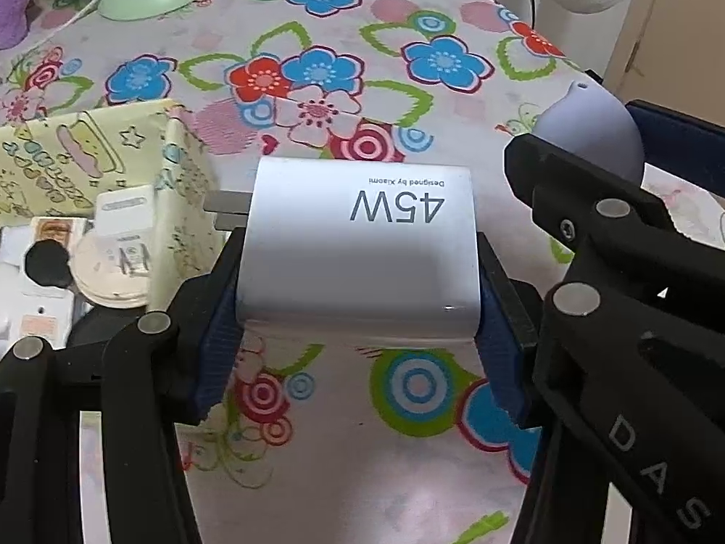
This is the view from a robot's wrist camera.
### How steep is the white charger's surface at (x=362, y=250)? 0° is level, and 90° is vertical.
7°

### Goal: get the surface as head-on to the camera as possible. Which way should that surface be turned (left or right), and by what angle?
turn it 2° left

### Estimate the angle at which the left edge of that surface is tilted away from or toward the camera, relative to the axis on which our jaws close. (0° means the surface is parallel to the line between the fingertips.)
0°

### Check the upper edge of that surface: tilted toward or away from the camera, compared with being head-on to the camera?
away from the camera

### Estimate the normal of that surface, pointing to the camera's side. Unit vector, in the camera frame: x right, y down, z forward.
x=0.03, y=-0.32, z=-0.95

